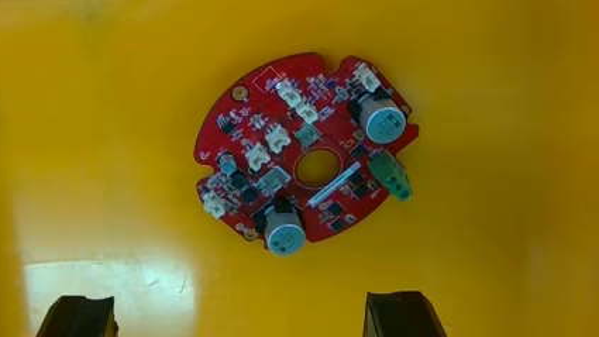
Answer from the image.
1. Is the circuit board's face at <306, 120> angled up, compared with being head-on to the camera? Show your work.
Normal (right, down, forward): (0.23, 0.51, -0.83)
Result: No
